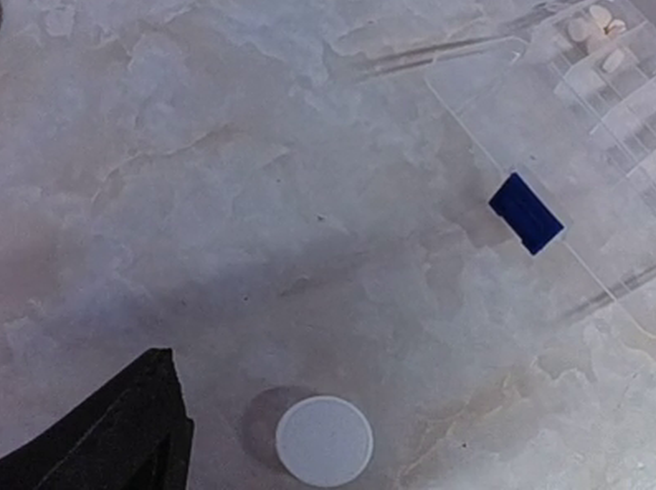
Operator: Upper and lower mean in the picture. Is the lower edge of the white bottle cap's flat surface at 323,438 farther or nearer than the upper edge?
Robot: Nearer
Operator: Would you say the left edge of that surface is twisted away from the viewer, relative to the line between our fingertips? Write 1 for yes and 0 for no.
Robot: 0
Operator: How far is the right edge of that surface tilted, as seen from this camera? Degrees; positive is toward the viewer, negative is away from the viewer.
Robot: -7
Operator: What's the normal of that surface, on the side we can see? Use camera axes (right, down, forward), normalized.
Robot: [0.13, -0.58, -0.81]
